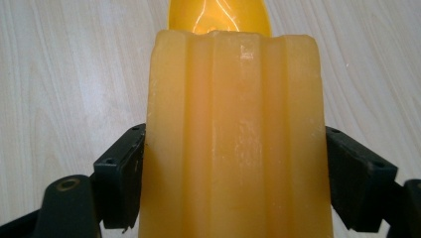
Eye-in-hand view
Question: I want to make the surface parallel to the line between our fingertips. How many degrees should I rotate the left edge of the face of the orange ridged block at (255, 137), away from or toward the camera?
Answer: 0 deg

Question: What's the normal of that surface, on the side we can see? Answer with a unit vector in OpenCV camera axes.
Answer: (0.01, -0.14, -0.99)

